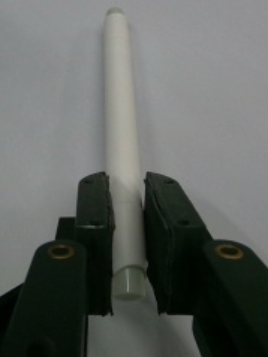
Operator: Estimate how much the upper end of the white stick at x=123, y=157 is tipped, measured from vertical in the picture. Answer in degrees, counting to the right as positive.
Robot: -4
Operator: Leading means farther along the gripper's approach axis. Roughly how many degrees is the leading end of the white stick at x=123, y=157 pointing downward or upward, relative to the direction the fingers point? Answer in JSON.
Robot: {"direction": "up", "degrees": 40}
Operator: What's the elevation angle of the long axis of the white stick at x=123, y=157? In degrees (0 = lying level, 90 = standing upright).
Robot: 2 degrees.
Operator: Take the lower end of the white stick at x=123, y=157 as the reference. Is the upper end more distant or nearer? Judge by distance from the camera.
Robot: More distant.
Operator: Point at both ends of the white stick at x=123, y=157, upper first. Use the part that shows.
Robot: x=113, y=8 and x=132, y=299
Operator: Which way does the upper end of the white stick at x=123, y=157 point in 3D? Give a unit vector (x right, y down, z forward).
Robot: (-0.07, -0.84, 0.54)
